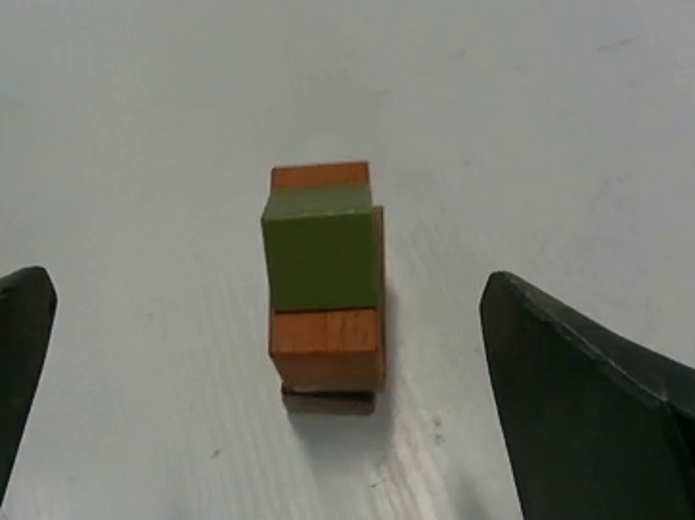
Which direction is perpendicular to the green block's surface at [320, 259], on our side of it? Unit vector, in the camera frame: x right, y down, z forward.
[-0.02, 0.25, -0.97]

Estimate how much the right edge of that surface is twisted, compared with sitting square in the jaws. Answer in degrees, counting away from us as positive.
-5

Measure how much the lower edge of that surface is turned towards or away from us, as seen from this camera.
Away by 14°.

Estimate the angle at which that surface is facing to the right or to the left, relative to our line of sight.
Left by 3°.

